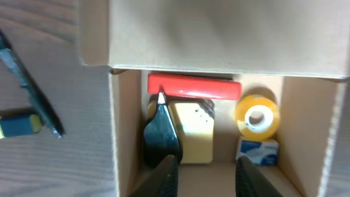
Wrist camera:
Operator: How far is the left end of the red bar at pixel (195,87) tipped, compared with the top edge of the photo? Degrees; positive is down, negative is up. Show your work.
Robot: Ends: left (148,81); right (241,93)
Result: -7
